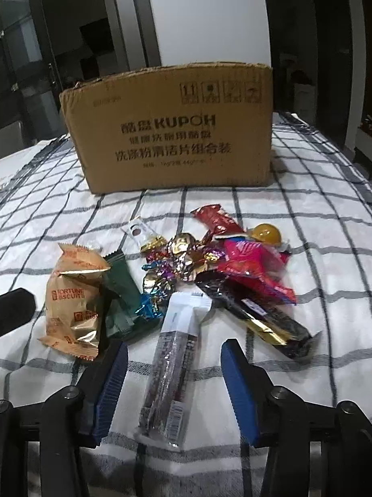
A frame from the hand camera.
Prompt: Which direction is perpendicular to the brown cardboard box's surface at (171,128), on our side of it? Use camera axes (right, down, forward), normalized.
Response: [-0.07, 0.72, -0.69]

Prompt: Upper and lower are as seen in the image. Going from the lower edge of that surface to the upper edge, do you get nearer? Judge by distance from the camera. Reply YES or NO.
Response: YES

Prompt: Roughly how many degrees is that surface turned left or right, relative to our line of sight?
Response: 7 degrees left

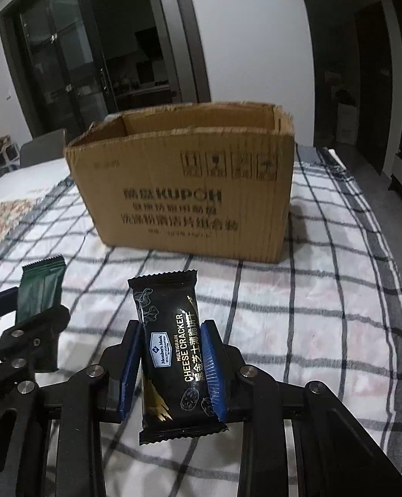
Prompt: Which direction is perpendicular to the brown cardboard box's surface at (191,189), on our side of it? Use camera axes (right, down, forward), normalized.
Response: [-0.23, 0.70, -0.67]

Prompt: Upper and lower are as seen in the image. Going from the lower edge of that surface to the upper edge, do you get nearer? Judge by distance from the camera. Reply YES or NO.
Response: YES

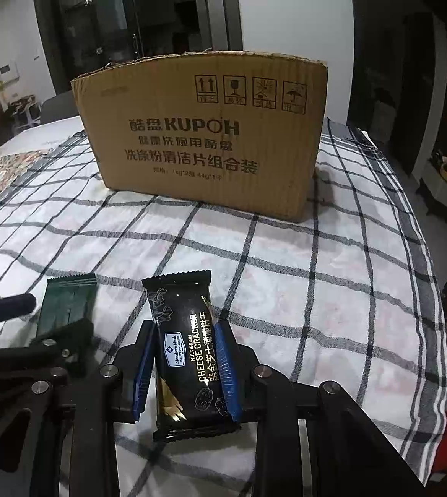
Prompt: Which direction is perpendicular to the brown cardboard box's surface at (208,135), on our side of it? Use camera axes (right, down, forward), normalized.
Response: [-0.30, 0.73, -0.61]

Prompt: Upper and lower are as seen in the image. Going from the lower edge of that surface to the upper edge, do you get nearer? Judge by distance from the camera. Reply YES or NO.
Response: YES

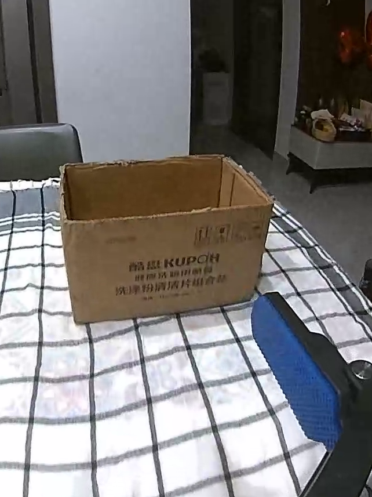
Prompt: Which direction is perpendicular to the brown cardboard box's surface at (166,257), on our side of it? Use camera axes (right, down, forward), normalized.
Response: [0.27, 0.60, -0.75]

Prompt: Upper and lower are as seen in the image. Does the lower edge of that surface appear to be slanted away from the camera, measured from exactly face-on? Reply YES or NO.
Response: YES

